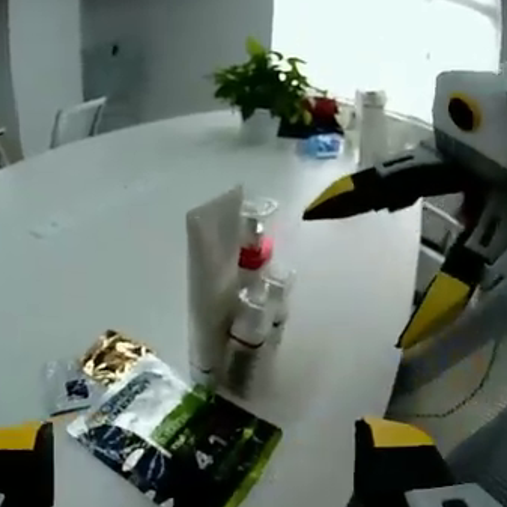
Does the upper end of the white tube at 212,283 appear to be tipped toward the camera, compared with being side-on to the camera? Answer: yes
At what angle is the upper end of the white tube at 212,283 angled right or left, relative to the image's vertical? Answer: 4° right
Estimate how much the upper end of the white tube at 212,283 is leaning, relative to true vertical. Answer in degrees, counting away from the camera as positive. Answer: 4
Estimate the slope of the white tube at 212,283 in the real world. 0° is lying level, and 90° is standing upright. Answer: 86°
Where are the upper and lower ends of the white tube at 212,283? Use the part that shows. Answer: 218,183 and 203,383
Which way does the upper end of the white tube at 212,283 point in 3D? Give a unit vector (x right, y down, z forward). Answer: (0.13, -0.87, -0.48)
